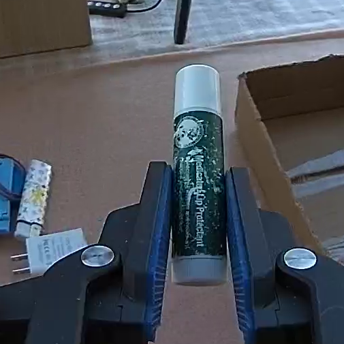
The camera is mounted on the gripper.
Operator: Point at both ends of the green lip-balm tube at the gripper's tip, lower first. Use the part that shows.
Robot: 198,285 and 198,64
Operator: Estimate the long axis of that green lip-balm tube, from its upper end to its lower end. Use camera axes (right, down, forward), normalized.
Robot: [-0.03, 0.90, -0.43]
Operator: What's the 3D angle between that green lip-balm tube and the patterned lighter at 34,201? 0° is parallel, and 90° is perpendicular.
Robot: 13 deg.
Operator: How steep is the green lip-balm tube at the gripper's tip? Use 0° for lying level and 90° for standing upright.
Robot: 13 deg.
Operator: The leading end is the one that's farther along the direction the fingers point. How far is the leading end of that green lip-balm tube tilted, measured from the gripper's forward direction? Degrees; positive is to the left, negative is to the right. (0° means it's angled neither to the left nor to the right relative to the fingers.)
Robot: 0
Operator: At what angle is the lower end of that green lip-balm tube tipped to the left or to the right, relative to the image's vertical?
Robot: 0 deg.
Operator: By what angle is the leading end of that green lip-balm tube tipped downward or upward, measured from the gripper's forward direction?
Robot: Upward by 35 deg.
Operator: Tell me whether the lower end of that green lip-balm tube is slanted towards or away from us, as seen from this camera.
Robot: Towards us.
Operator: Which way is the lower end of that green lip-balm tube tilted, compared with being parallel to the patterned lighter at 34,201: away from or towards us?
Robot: Away from us.
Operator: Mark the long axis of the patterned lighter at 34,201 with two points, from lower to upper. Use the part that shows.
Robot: 28,241 and 42,161
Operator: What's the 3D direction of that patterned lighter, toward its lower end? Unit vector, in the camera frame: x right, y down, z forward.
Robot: [0.05, 0.79, -0.61]
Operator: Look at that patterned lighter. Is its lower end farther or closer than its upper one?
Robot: Closer.
